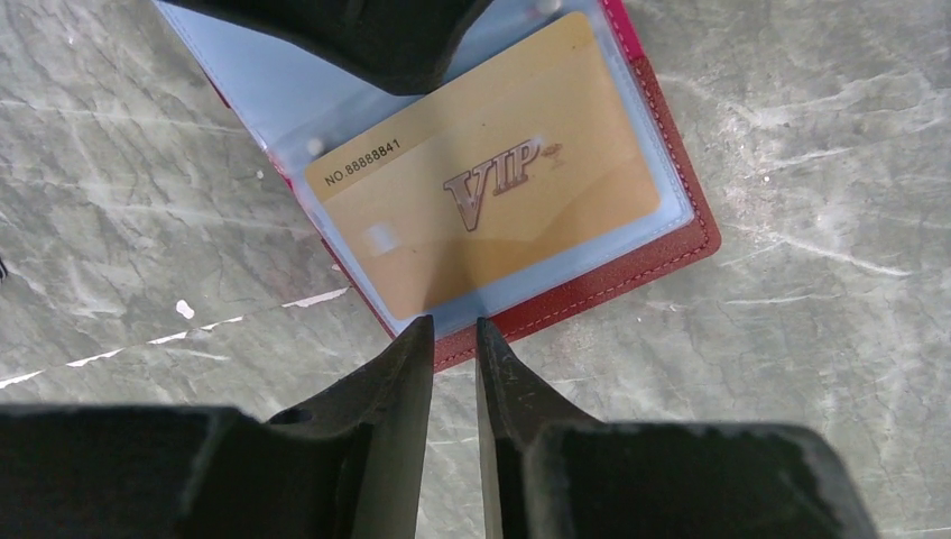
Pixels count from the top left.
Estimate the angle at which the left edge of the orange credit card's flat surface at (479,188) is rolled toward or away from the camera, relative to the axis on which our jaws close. away by 5°
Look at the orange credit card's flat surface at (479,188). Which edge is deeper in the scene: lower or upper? lower
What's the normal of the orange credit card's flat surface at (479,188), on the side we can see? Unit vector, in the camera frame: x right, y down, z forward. [-0.09, 0.36, -0.93]
